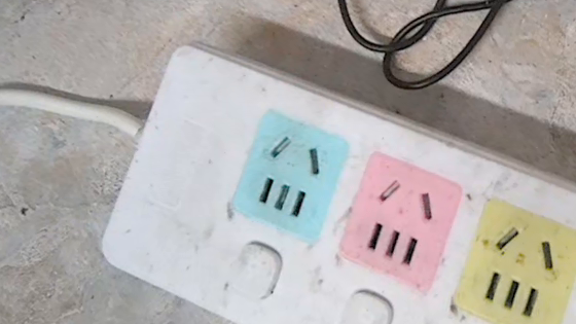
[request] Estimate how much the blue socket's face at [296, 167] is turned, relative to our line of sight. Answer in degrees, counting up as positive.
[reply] 4
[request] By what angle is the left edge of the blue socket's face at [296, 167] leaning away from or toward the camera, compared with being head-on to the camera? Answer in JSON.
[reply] {"direction": "away", "degrees": 29}
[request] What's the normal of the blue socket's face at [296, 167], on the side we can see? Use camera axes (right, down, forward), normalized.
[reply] [-0.49, -0.07, -0.87]
